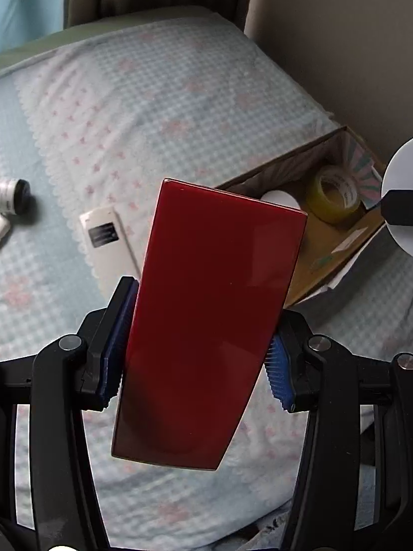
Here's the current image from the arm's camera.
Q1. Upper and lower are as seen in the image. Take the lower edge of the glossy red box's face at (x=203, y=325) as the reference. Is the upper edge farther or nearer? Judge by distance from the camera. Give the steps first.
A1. Normal (right, down, forward): (0.09, 0.28, -0.96)
Result: nearer

